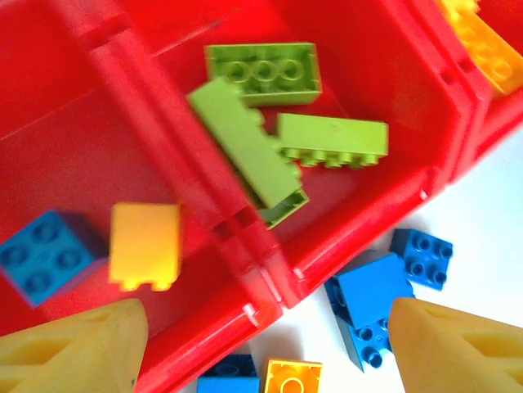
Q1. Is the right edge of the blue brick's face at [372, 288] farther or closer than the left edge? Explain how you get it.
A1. Normal (right, down, forward): [0.18, -0.07, -0.98]
Result: Farther

